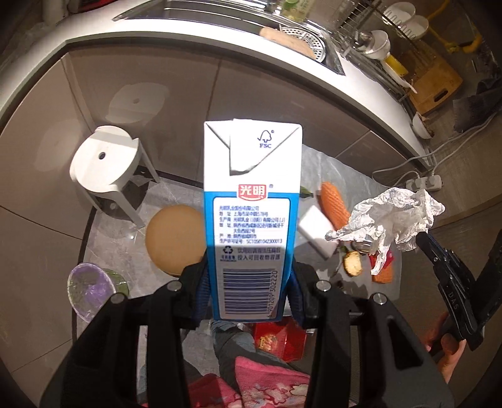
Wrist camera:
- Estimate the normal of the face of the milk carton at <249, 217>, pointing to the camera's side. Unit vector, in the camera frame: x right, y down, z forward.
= [0.08, 0.24, -0.97]
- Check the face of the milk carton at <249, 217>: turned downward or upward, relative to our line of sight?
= downward
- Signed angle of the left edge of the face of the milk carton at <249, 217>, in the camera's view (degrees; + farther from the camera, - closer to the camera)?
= -4
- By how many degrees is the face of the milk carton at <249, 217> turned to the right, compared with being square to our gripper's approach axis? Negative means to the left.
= 3
